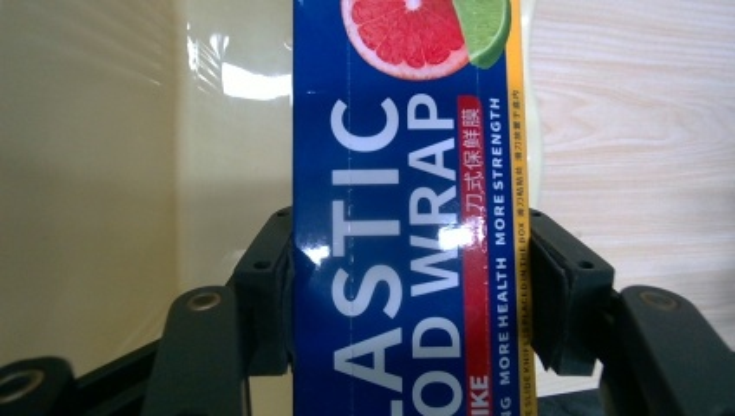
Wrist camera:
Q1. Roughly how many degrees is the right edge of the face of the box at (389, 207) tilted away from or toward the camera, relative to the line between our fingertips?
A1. Away by 2 deg

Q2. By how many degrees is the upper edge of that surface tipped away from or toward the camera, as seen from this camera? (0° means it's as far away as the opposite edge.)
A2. Away by 3 deg

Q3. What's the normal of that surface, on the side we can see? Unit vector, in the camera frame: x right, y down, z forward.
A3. x=0.04, y=-0.05, z=-1.00

